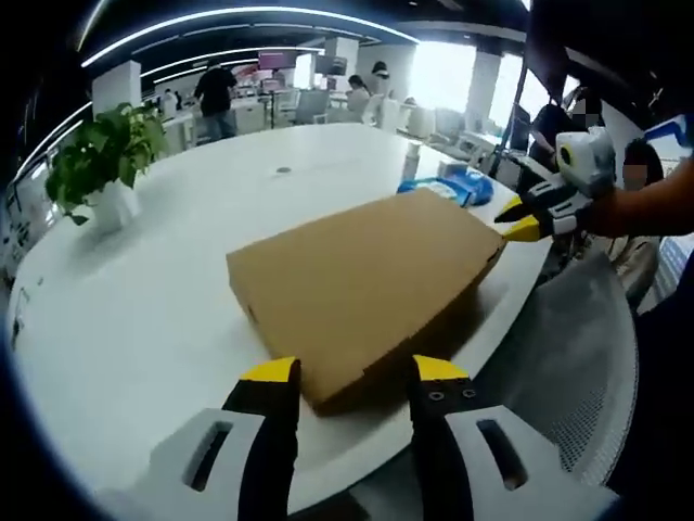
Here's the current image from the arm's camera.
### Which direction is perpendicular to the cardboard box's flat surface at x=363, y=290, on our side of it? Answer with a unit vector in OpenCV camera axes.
(0.08, -0.71, -0.70)

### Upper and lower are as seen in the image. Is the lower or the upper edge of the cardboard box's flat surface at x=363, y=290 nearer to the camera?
The lower edge.

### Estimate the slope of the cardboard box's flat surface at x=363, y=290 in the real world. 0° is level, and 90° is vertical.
1°.

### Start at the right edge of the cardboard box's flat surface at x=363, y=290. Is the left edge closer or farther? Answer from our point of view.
Closer.

